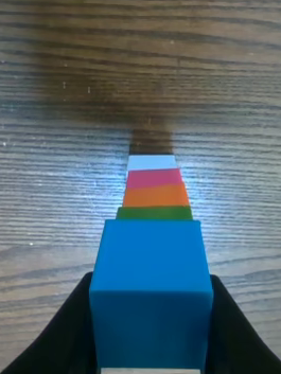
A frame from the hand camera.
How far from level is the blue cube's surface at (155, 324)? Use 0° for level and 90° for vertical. 3 deg
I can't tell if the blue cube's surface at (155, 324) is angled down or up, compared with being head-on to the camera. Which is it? down
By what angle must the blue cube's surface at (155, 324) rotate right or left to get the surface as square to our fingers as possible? 0 deg
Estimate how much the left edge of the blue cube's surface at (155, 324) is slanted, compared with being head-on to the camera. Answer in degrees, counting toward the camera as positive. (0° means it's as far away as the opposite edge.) 0
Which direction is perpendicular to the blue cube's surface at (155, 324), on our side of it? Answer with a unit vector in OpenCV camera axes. x=-0.04, y=0.33, z=-0.94
